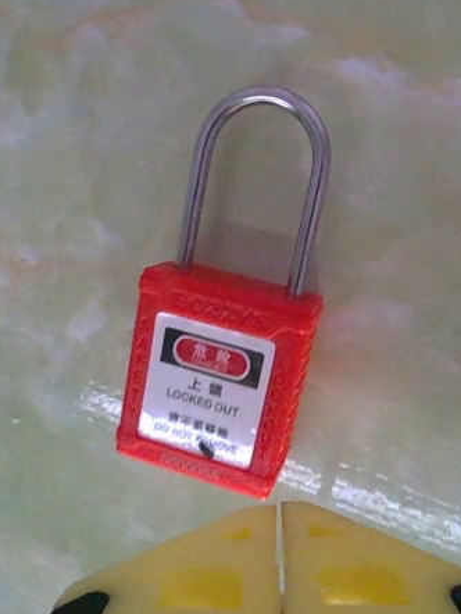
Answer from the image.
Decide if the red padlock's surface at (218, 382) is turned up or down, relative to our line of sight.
Down.
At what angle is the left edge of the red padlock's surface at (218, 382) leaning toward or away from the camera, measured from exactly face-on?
19 degrees away.
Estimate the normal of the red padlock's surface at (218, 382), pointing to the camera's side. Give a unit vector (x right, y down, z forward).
x=-0.28, y=0.19, z=-0.94
